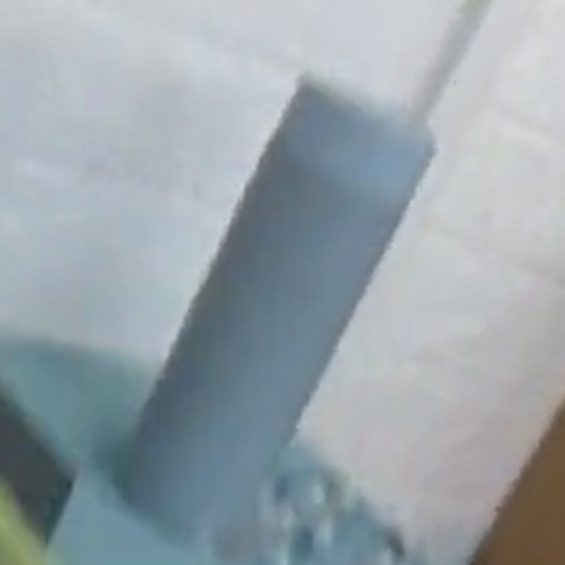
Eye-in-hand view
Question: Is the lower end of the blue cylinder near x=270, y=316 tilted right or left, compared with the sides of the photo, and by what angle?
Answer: Left by 25 degrees

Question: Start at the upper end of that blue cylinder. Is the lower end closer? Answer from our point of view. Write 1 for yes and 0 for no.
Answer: 0

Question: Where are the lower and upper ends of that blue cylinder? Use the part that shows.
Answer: x=171, y=532 and x=370, y=102

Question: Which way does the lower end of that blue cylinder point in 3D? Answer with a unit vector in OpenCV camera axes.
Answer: [-0.41, 0.89, 0.21]

